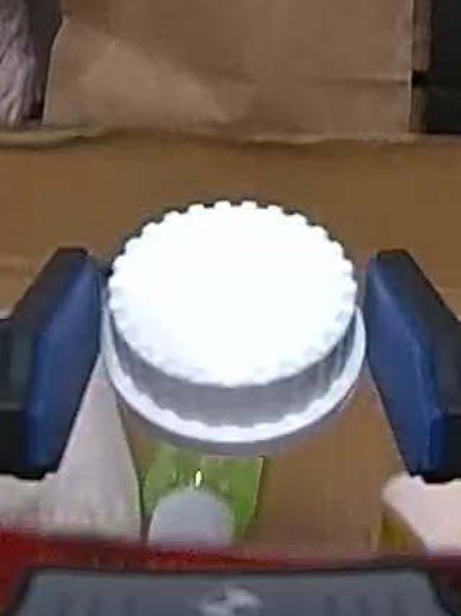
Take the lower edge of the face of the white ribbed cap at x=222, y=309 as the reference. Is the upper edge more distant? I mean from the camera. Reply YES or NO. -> YES
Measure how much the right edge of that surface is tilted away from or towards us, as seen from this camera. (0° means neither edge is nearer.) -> 3° towards
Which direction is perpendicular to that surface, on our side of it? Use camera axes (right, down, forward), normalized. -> (-0.04, -0.62, -0.78)
